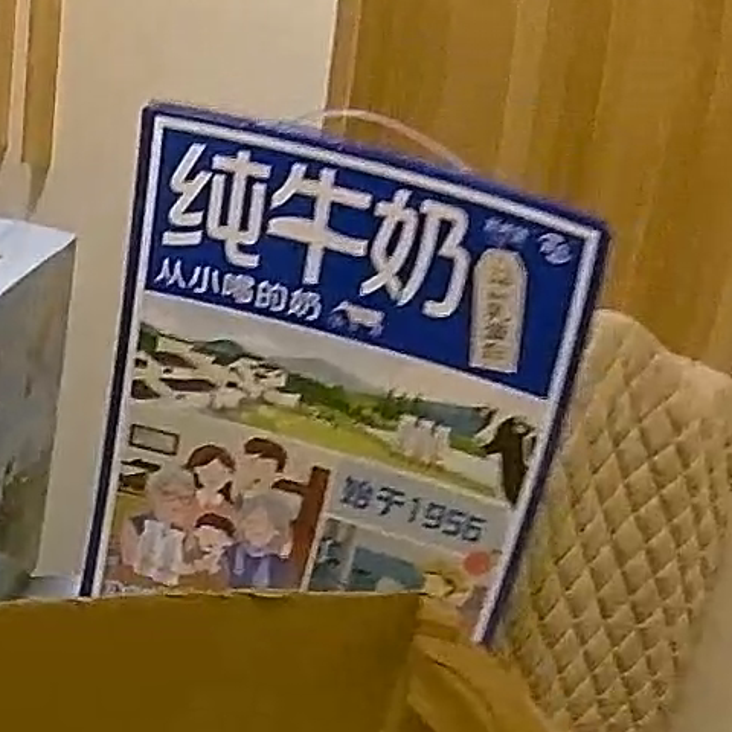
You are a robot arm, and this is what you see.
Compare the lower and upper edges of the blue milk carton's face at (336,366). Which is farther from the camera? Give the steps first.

Normal (right, down, forward): (-0.01, 0.26, -0.97)
Result: Lower

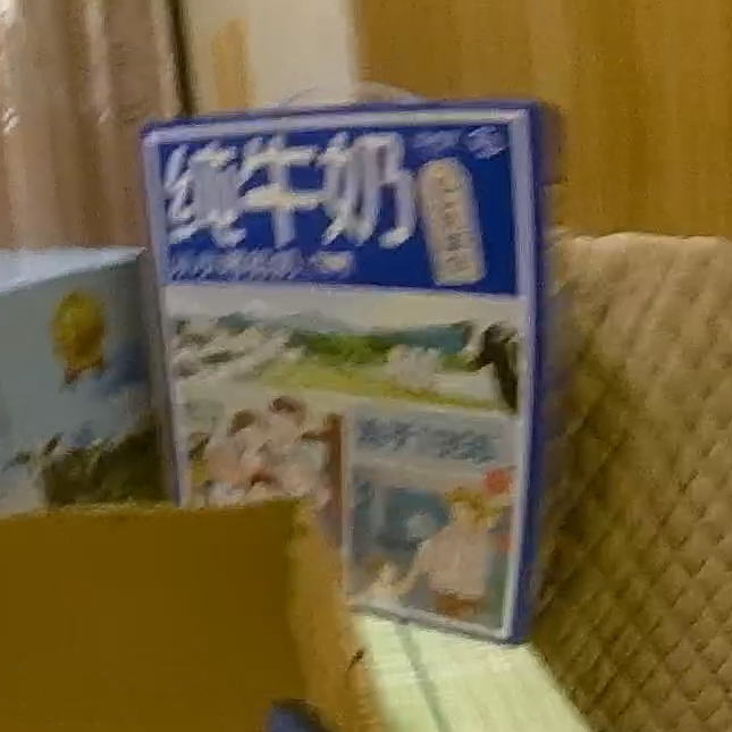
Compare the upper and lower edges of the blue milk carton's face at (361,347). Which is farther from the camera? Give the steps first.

Normal (right, down, forward): (-0.38, 0.23, -0.90)
Result: Lower

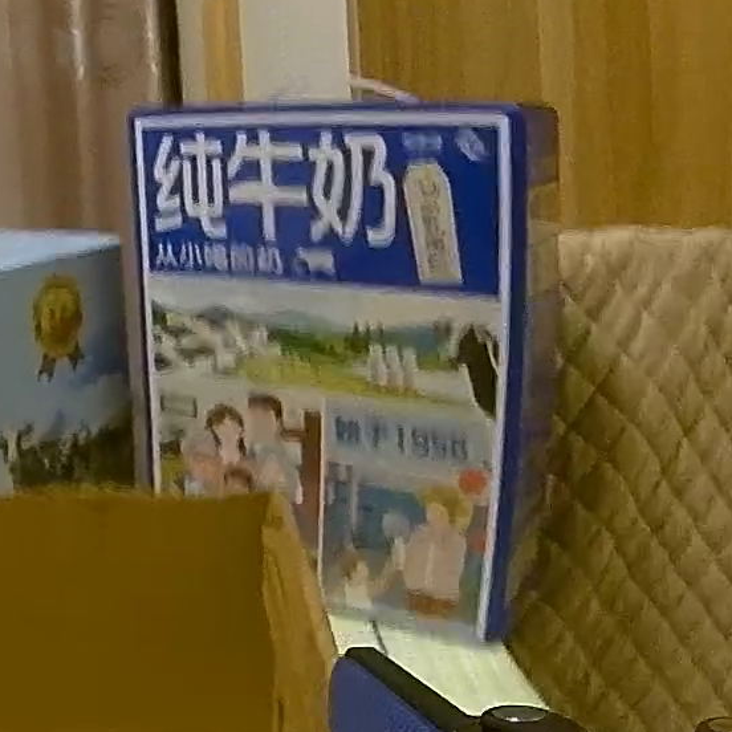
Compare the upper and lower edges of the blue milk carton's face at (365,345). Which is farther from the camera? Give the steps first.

Normal (right, down, forward): (-0.38, 0.23, -0.90)
Result: Lower

